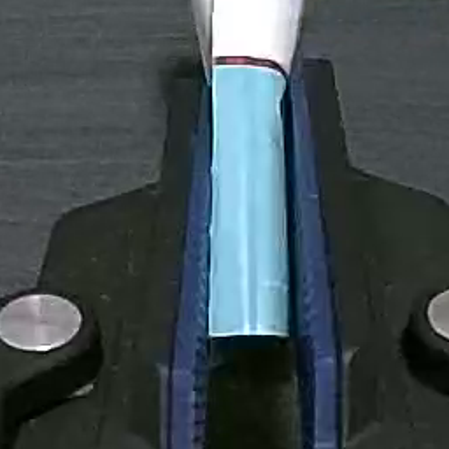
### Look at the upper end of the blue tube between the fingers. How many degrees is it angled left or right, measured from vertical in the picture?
1 degree left.

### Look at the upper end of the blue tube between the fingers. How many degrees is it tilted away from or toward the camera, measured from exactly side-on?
27 degrees away.

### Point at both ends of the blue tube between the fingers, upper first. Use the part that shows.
[248, 64] and [253, 336]

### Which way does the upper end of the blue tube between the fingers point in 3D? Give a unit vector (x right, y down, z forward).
[0.00, -0.91, 0.42]

